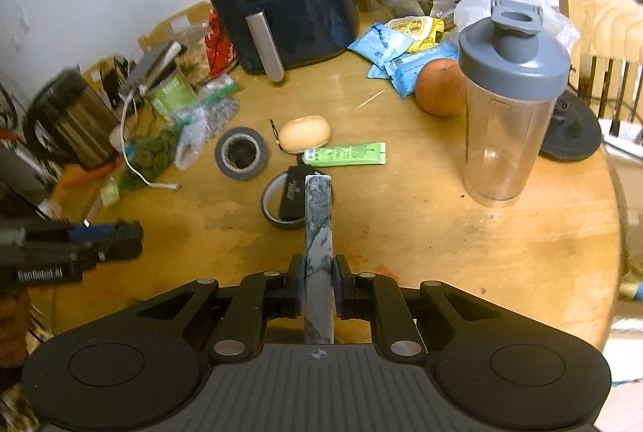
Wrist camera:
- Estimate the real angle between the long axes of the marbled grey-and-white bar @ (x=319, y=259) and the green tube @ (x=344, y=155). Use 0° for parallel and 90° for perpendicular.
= 87 degrees
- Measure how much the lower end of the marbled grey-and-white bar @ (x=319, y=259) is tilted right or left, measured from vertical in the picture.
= 1 degree right
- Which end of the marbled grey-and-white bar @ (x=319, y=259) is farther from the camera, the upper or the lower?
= upper
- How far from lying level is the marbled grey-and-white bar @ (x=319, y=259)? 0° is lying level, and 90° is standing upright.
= 4 degrees
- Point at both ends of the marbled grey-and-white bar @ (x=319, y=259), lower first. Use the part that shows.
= (x=321, y=343) and (x=317, y=175)
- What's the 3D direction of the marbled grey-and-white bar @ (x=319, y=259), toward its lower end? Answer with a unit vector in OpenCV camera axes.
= (0.03, 0.88, -0.48)
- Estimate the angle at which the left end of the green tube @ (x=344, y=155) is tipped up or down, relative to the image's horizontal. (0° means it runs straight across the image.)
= 5 degrees down
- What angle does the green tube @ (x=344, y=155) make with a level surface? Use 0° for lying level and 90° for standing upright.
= 6 degrees
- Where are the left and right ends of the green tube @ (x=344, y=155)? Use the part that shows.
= (x=303, y=159) and (x=385, y=152)
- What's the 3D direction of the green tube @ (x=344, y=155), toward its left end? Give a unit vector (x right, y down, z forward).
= (-0.98, 0.06, 0.18)
